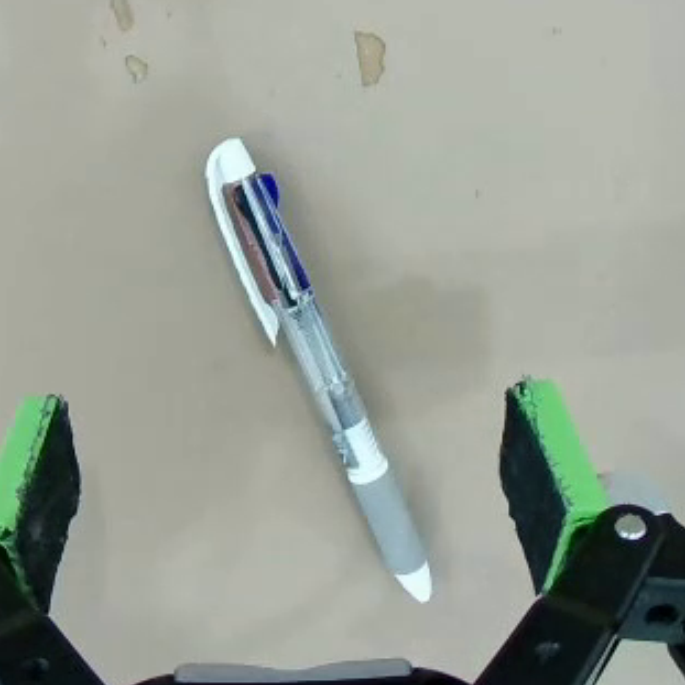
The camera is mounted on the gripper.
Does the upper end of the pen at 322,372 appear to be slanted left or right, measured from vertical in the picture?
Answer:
left
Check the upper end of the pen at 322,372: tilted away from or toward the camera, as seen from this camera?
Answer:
toward
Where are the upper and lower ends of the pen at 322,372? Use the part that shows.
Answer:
216,144 and 429,598
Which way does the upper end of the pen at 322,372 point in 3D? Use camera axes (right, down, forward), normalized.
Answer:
[-0.38, -0.84, -0.38]
